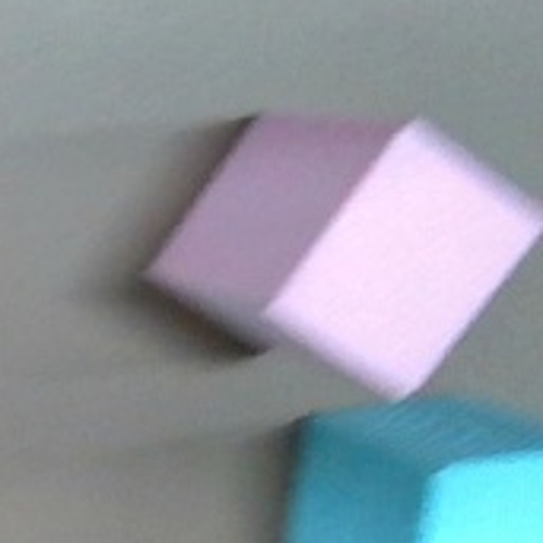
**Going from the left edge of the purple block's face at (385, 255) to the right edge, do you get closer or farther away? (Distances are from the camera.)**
farther away

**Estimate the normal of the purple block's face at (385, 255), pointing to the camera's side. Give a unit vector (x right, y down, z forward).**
x=0.57, y=0.22, z=-0.79

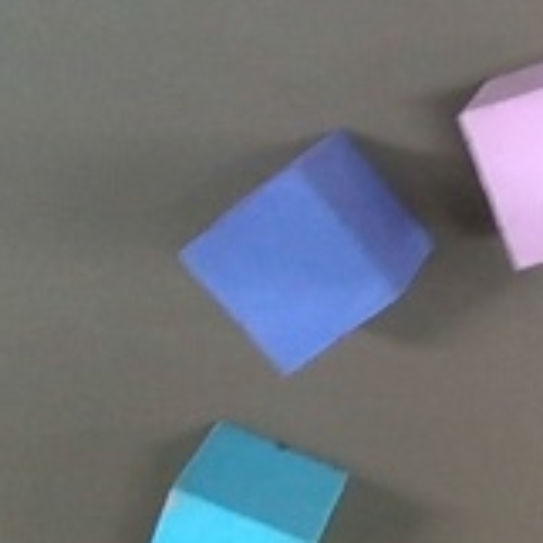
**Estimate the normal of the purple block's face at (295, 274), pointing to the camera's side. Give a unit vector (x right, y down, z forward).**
x=-0.31, y=0.35, z=-0.88

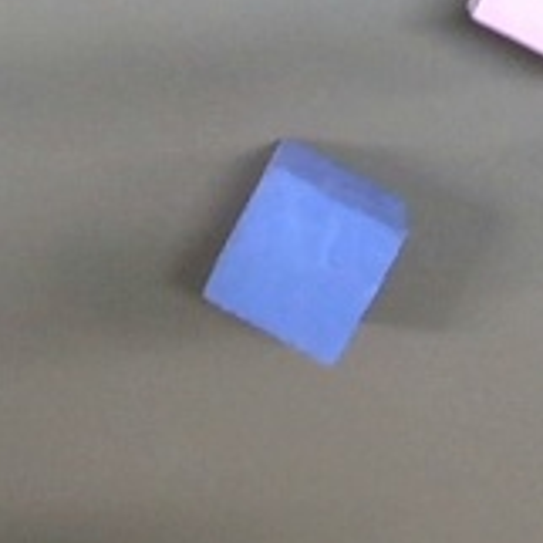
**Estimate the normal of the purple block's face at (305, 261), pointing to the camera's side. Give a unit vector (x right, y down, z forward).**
x=-0.08, y=0.27, z=-0.96

